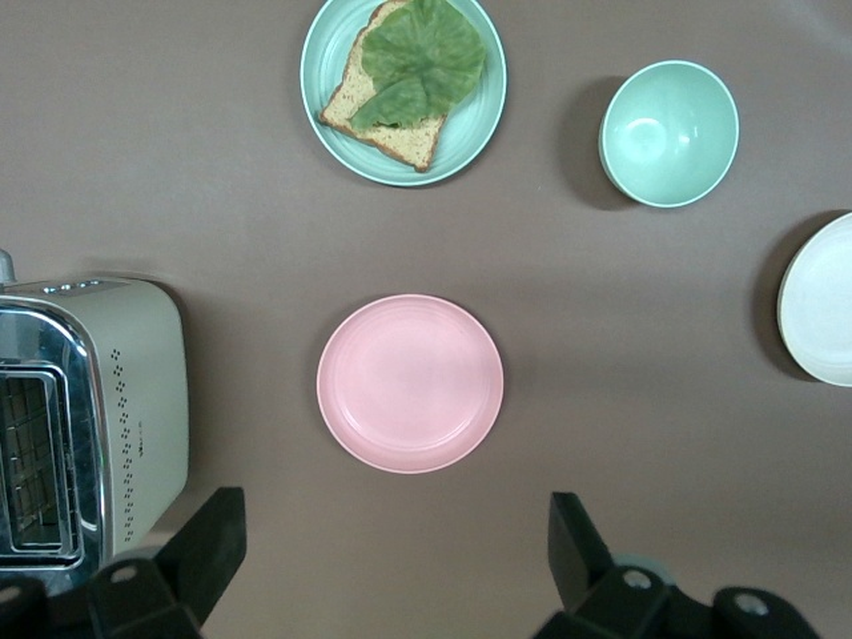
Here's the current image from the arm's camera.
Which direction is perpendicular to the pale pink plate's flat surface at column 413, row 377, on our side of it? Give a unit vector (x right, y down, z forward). [0.05, 0.15, -0.99]
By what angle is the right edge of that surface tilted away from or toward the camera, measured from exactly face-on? Away by 1 degree.
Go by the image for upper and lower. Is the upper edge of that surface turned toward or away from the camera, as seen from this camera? Toward.
